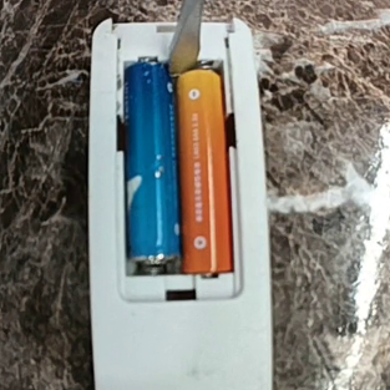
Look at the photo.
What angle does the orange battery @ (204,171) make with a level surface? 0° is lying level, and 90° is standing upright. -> 1°.
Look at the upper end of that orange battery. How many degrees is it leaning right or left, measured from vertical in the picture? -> 4° left.
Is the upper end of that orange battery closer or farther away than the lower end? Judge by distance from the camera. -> Farther away.
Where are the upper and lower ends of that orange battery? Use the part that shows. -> (196,69) and (210,273)
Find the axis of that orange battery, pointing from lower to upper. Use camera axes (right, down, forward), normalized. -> x=-0.06, y=-0.98, z=0.19
